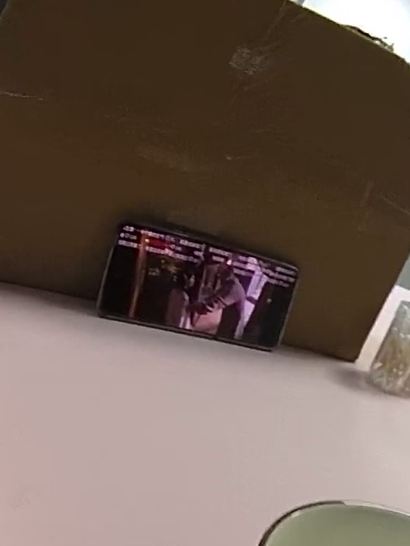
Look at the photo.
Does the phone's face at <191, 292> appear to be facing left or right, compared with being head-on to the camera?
right

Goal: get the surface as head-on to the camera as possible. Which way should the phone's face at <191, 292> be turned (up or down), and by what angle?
turn it 7° up

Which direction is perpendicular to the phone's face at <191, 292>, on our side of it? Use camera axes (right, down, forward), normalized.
x=0.27, y=0.08, z=-0.96

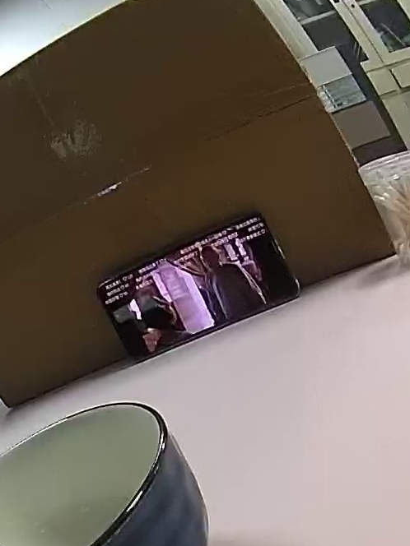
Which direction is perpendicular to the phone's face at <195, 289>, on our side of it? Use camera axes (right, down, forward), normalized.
x=-0.14, y=-0.02, z=-0.99

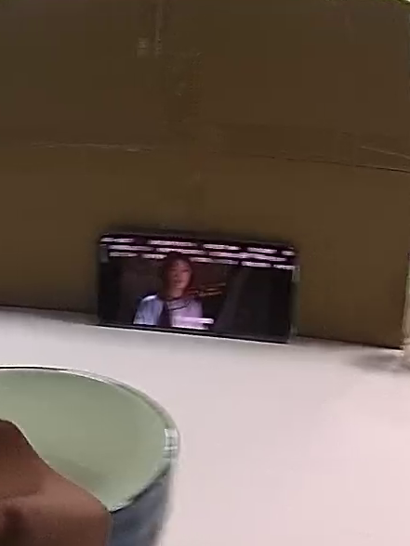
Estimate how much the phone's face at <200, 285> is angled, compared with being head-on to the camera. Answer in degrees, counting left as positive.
4

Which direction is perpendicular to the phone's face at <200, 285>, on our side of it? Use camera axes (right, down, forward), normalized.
x=-0.06, y=-0.05, z=-1.00

